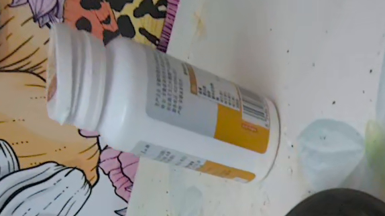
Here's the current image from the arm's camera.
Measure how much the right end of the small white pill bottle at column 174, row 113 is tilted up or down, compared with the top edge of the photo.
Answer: 20° down
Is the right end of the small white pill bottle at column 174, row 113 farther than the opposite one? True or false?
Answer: true
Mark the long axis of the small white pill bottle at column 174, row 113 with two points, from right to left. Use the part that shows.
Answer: column 277, row 150 and column 46, row 67
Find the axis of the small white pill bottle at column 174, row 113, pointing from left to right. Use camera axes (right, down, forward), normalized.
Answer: [0.93, 0.26, 0.28]
